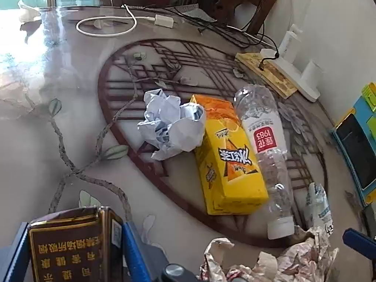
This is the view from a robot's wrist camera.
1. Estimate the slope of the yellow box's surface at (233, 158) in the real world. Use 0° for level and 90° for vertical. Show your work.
Normal (right, down, forward): [0.36, -0.66, -0.66]
Up: [0.36, -0.64, -0.68]
Result: 1 degree
